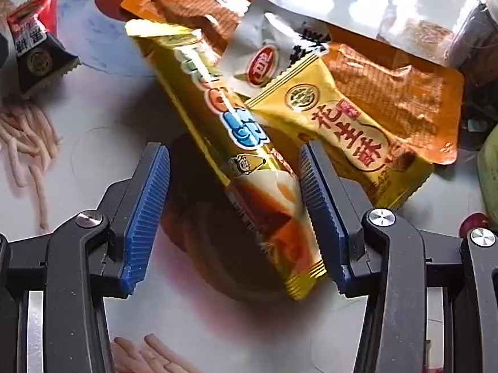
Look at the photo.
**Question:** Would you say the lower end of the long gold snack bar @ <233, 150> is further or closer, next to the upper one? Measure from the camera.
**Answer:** Closer.

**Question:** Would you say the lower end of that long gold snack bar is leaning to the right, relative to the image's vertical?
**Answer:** Yes.

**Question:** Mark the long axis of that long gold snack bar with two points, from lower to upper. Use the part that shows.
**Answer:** <321, 285> and <150, 9>

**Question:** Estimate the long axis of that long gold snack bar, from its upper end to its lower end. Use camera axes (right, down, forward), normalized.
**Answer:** [0.51, 0.84, -0.18]

